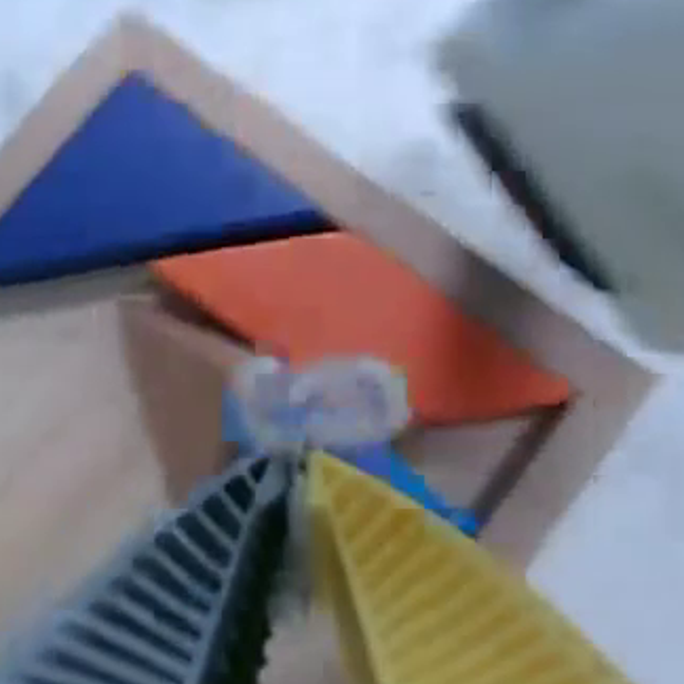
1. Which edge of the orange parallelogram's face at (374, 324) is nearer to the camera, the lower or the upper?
Lower.
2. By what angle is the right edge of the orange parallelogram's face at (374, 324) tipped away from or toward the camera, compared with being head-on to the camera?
Toward by 4 degrees.
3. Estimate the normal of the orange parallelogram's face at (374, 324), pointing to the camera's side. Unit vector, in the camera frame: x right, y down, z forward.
[-0.10, -0.22, -0.97]
